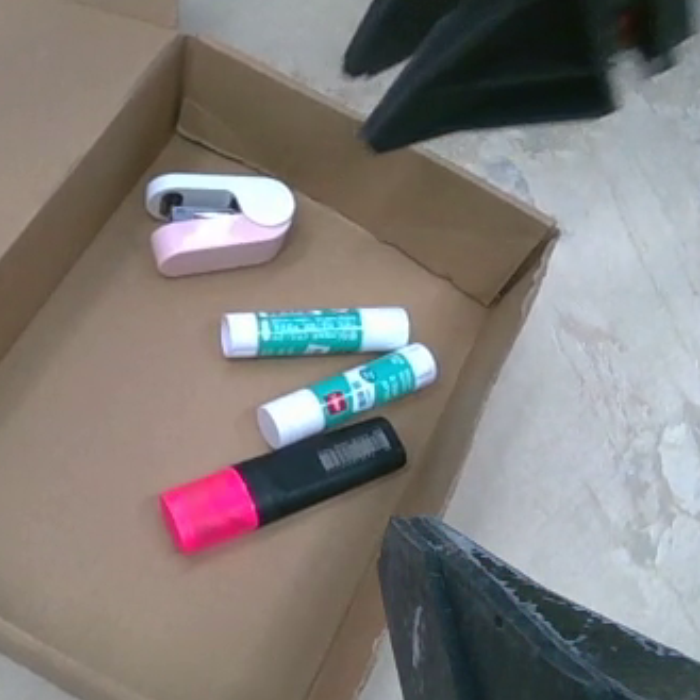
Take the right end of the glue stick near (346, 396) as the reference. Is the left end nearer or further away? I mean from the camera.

Nearer

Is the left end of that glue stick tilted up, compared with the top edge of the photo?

No

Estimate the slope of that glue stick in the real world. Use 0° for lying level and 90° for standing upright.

0 degrees

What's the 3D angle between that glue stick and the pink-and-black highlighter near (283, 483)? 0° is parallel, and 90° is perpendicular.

3 degrees

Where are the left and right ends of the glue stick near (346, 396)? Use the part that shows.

(261, 431) and (434, 359)

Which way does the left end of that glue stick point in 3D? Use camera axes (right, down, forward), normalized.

(-0.82, 0.33, -0.47)

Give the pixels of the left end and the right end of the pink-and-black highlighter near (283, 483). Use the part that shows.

(168, 528) and (399, 437)

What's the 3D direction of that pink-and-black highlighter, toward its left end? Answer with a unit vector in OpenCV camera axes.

(-0.82, 0.28, -0.50)

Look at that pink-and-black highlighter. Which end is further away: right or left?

Right

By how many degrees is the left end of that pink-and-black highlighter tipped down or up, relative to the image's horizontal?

Down by 21 degrees

